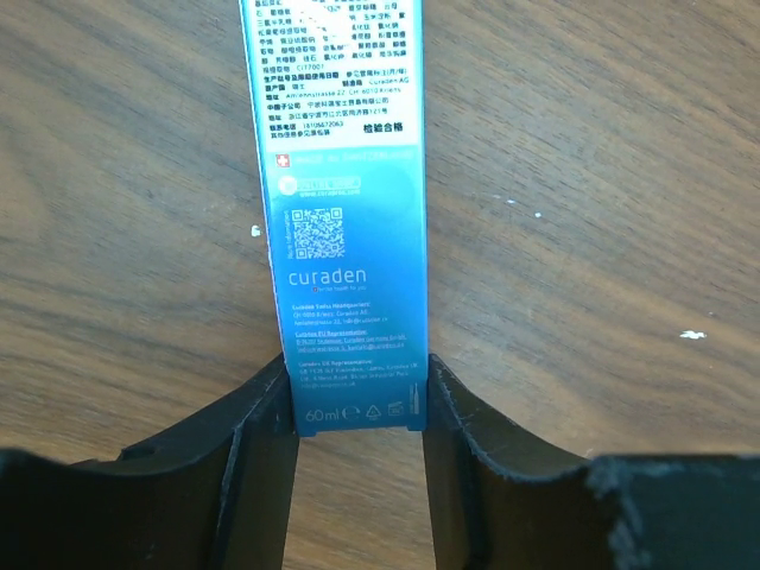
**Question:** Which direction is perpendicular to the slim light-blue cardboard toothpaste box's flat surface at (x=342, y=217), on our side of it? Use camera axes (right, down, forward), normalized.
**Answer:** x=0.01, y=0.30, z=-0.95

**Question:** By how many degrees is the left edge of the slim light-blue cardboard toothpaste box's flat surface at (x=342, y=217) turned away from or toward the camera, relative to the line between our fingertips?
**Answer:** 1° toward.

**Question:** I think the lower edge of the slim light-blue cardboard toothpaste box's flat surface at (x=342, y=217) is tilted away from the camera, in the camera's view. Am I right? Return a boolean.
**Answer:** True

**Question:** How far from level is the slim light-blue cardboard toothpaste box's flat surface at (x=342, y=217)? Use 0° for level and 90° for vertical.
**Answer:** 3°.

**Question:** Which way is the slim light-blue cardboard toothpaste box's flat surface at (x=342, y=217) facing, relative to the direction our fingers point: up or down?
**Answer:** Up.

